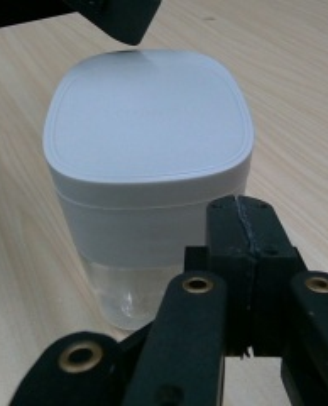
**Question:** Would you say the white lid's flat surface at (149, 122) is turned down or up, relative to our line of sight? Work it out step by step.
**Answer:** Normal (right, down, forward): (-0.03, -0.64, -0.77)
Result: Up

